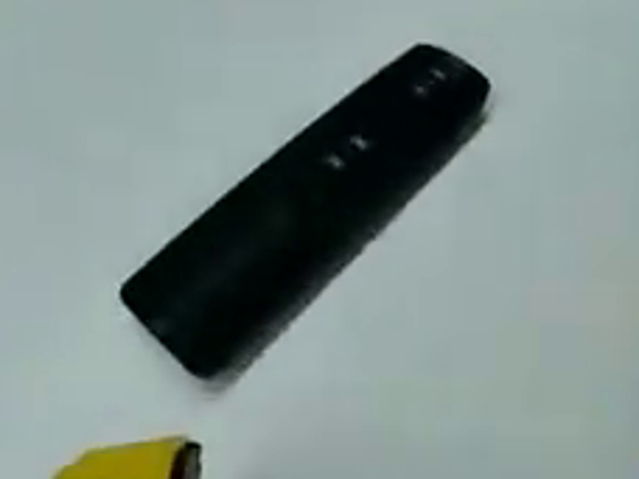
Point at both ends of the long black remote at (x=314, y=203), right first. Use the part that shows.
(x=469, y=60) and (x=162, y=347)
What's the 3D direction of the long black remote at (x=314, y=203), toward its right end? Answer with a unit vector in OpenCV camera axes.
[0.66, -0.65, 0.37]
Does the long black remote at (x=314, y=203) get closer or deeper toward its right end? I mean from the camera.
Deeper.
